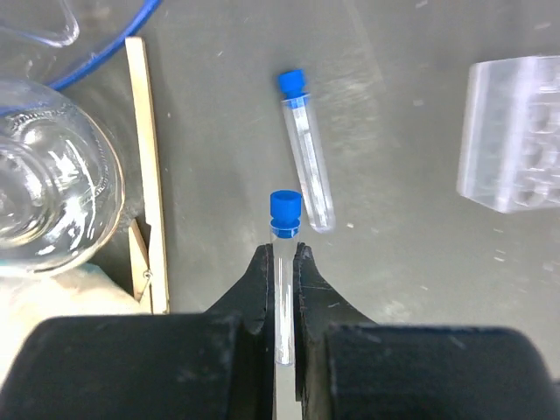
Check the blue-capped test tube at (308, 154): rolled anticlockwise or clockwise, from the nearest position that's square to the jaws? anticlockwise
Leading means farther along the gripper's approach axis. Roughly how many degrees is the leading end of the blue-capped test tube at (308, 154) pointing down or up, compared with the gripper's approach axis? 63° up
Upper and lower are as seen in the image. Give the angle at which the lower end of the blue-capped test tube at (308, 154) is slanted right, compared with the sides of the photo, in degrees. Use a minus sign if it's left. 13
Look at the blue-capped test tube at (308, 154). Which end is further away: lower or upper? lower
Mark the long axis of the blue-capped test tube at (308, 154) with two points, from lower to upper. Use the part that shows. (325, 231) and (289, 71)
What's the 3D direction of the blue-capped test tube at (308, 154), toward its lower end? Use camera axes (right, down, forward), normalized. [0.25, 0.90, 0.36]
